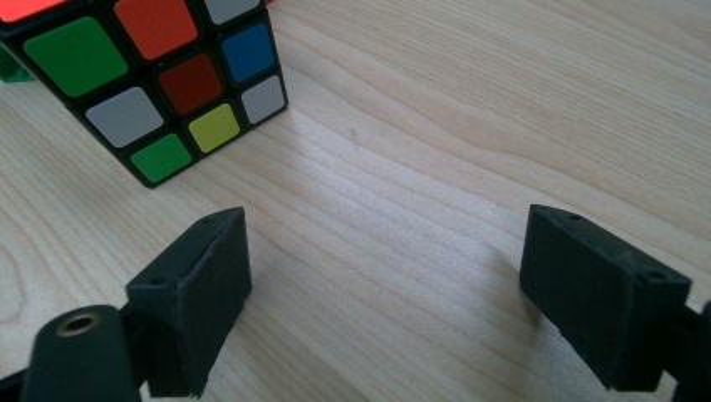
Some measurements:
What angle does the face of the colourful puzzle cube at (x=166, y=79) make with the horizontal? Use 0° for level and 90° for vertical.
82°
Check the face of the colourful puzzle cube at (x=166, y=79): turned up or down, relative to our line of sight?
down
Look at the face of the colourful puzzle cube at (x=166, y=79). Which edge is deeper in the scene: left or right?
the right edge
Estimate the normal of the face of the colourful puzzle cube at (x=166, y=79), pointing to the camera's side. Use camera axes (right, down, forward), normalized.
x=0.66, y=0.58, z=-0.48
